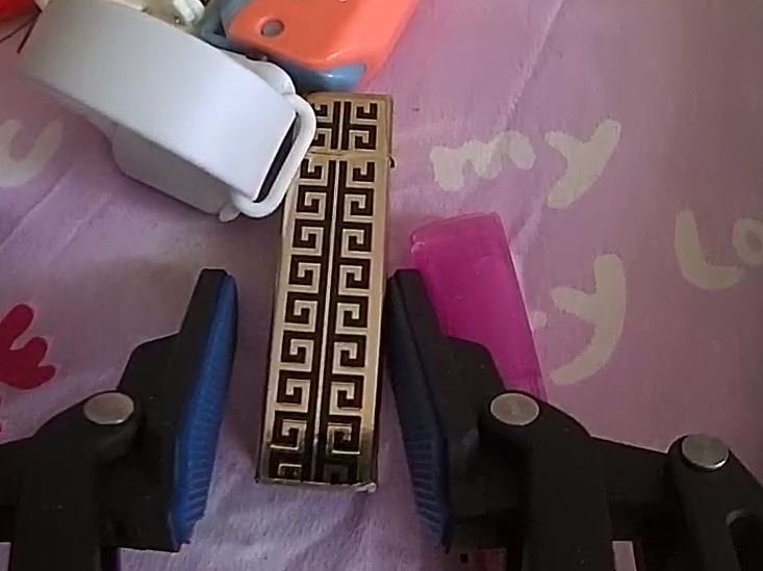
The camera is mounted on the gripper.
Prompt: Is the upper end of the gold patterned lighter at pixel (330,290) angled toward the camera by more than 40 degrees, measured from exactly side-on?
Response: no

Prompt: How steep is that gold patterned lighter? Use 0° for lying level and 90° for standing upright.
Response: 2 degrees

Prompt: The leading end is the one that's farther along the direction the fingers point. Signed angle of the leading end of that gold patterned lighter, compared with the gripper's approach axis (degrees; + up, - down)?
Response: 46

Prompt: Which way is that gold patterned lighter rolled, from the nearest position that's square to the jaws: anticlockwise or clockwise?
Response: clockwise

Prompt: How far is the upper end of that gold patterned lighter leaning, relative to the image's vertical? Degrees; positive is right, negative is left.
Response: 6

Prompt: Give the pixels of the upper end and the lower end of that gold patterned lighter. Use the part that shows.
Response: (350,92) and (307,486)

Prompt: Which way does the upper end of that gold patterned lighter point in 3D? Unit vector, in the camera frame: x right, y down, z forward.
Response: (0.07, -0.96, 0.27)

